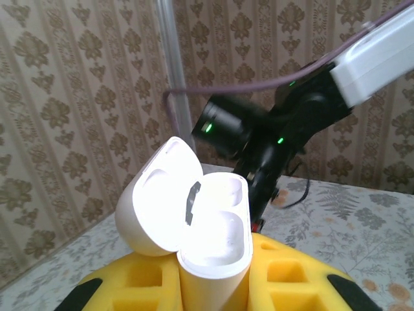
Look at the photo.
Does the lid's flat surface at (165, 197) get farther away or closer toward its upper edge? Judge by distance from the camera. farther away
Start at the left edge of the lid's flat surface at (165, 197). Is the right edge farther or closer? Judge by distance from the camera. farther
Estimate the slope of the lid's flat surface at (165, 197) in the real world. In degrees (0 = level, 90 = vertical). 59°
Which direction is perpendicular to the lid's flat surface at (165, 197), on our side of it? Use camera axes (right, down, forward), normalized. (0.78, -0.53, -0.33)
